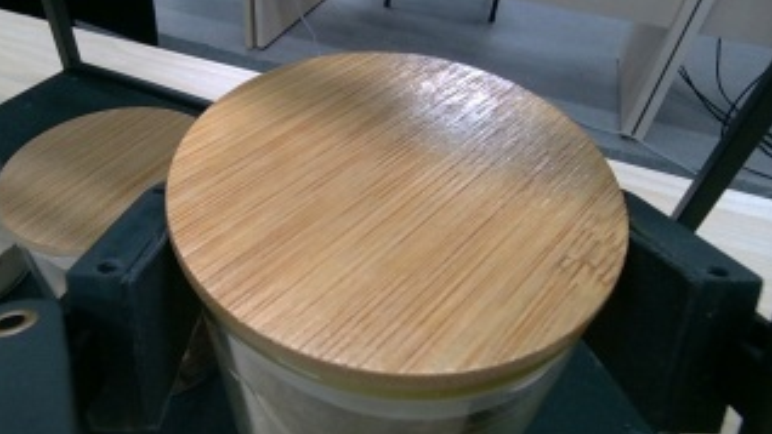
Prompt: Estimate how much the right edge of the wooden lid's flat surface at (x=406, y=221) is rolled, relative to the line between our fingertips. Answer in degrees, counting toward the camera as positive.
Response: -1

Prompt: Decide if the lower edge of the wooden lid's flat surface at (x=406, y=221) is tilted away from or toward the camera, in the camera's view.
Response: toward the camera

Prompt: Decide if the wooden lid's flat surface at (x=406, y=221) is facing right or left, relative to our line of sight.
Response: right

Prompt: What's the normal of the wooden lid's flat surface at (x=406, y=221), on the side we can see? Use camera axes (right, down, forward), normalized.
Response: [0.10, -0.65, -0.75]

